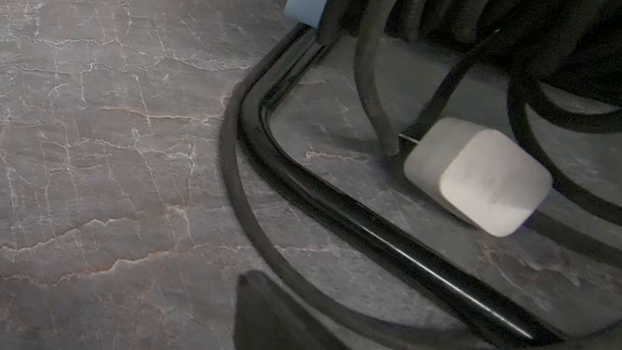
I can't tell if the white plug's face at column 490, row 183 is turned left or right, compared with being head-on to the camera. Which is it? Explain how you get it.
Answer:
Normal (right, down, forward): (0.43, 0.37, -0.82)
Result: right
